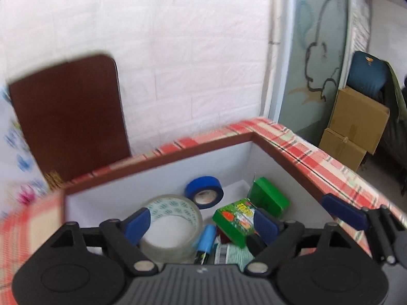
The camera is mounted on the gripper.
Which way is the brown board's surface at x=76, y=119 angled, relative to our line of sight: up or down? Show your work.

Normal (right, down, forward): [0.60, 0.43, -0.67]
Result: Down

